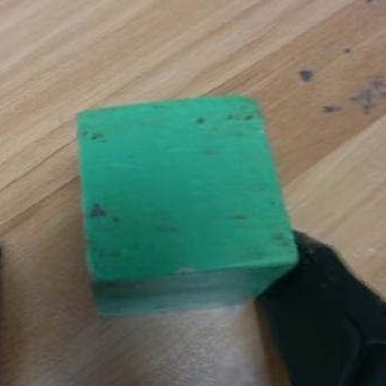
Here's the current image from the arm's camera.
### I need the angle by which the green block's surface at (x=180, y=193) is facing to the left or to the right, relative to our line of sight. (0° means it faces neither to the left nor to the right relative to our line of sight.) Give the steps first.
Normal (right, down, forward): x=0.12, y=-0.43, z=-0.89
Result: 6 degrees to the right

